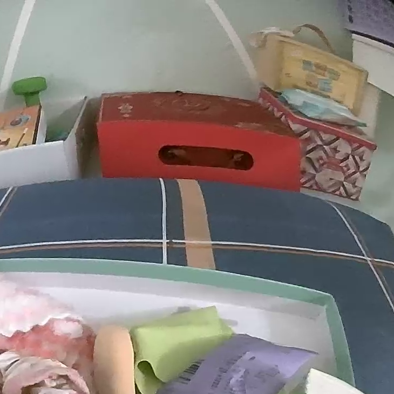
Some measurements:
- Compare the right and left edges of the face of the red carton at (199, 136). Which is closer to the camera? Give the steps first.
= Normal (right, down, forward): (0.19, 0.14, -0.97)
Result: Left.
